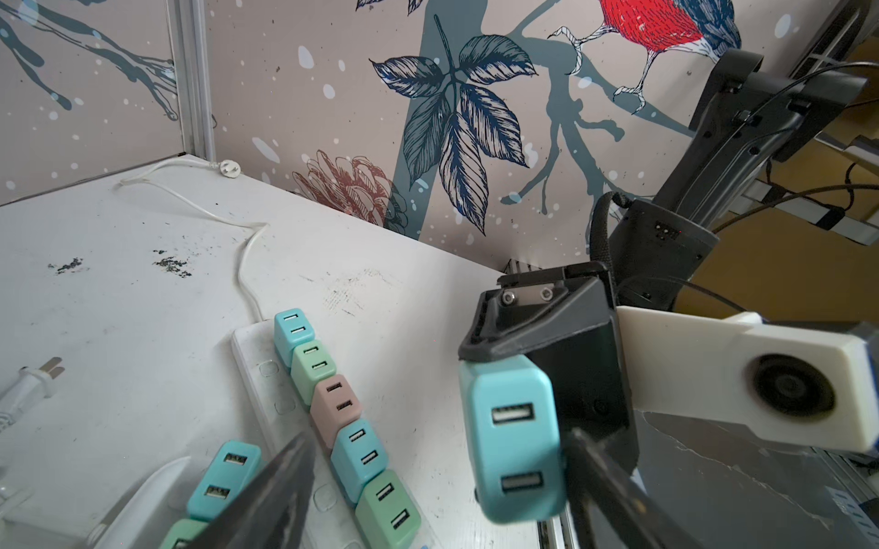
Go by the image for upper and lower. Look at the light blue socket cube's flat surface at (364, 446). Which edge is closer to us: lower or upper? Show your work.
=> Normal (right, down, forward): x=0.28, y=-0.79, z=-0.55
Result: The lower edge.
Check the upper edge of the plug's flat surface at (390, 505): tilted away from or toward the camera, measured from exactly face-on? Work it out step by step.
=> Normal (right, down, forward): x=0.27, y=-0.79, z=-0.56
Result: Away from the camera.
